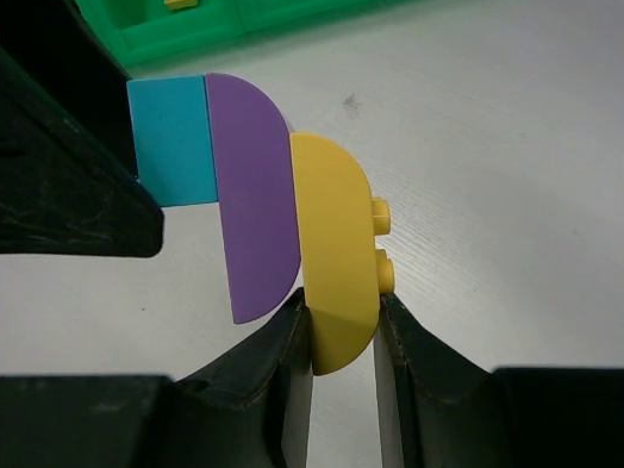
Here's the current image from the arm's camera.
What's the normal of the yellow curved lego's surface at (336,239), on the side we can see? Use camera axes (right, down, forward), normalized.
x=-0.02, y=0.13, z=-0.99
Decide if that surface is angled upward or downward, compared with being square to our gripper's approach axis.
up
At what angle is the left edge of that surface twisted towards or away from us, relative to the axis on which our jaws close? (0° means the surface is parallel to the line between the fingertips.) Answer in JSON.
{"direction": "towards", "degrees": 4}
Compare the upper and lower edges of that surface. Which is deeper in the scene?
lower
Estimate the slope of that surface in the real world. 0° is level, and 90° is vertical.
30°
